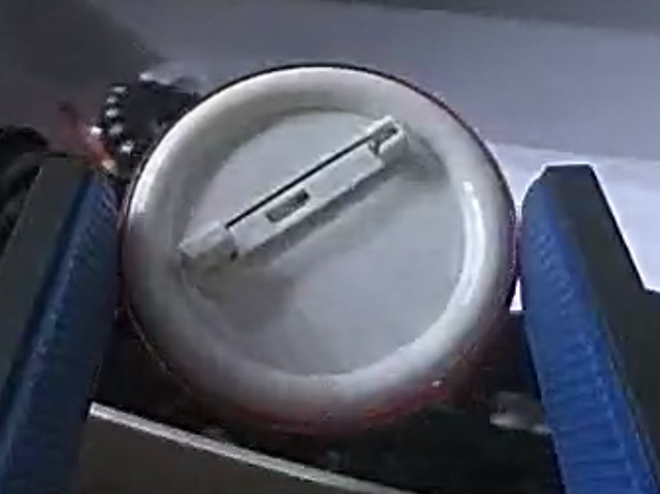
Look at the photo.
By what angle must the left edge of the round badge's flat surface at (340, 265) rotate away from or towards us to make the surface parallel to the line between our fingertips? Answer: turn it 4° towards us
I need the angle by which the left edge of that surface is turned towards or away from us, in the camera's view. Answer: 3° away from us
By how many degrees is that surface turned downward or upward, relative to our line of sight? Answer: 20° upward
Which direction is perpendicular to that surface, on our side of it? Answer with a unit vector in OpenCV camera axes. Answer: x=-0.06, y=-0.36, z=-0.93
